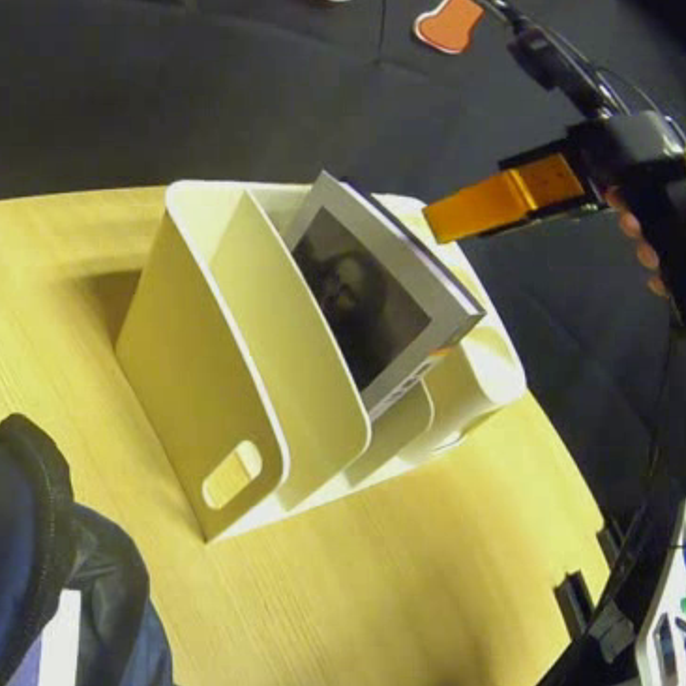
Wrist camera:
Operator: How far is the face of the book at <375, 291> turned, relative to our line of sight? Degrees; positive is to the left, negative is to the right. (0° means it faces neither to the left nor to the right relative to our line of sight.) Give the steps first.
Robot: Normal (right, down, forward): [-0.66, 0.10, -0.74]
Result: 38
